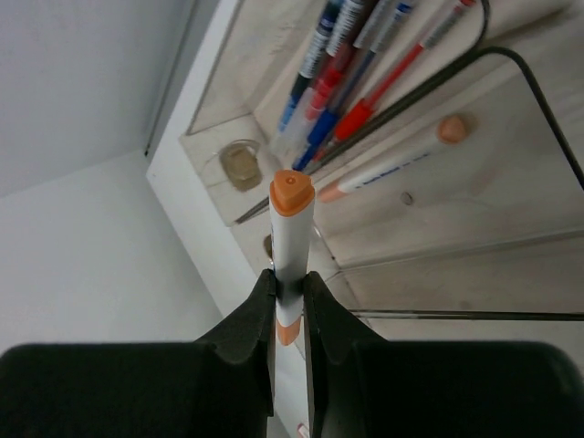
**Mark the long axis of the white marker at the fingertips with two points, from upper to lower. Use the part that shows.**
column 293, row 170 and column 289, row 345

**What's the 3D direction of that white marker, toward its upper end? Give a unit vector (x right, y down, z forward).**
(0.02, -0.69, -0.73)

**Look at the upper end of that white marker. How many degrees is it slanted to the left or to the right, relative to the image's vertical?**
to the right by 2 degrees

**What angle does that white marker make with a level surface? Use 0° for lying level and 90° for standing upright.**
1 degree

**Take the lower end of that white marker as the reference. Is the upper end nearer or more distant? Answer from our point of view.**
nearer

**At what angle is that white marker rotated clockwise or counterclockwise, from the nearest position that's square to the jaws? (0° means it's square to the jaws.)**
clockwise by 2 degrees

